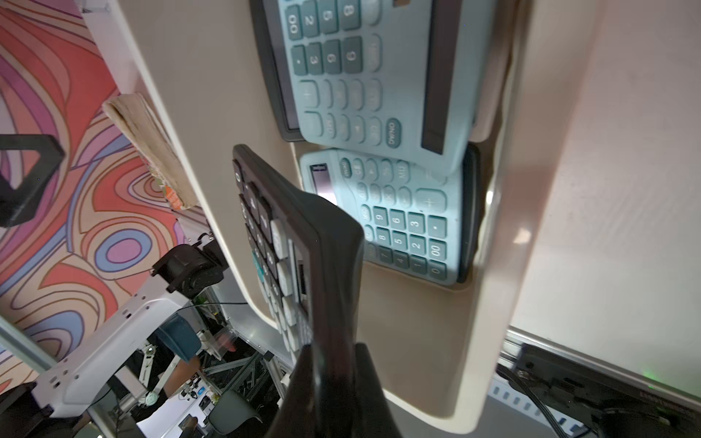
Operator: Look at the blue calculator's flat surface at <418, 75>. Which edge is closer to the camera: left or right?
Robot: Right
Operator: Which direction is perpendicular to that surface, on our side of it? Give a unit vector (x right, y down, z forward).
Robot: x=-0.71, y=0.45, z=-0.54
